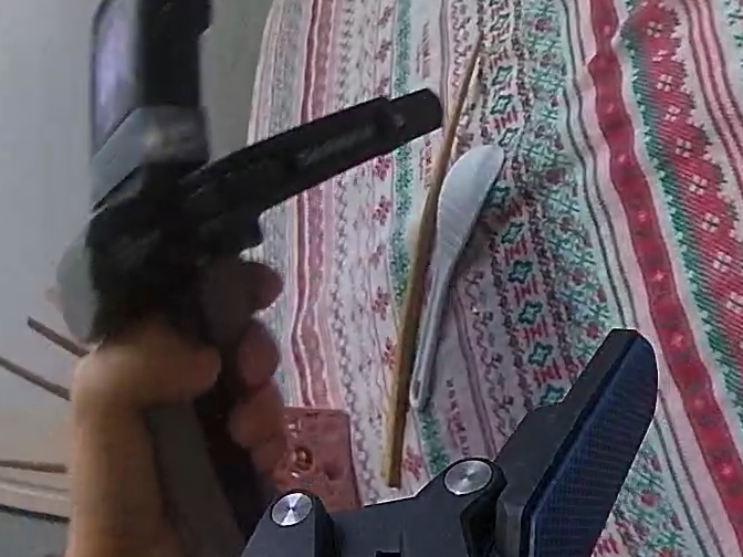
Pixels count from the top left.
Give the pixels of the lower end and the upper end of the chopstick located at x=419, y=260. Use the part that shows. x=392, y=487 and x=479, y=37
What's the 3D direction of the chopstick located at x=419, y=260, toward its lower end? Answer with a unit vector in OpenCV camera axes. x=-0.22, y=0.97, z=0.09
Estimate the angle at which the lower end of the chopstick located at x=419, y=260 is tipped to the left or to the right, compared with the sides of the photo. 11 deg left
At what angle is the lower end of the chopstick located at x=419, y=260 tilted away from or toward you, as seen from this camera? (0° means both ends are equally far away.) 3 deg away
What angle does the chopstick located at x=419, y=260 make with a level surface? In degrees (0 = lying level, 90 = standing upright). 2 deg
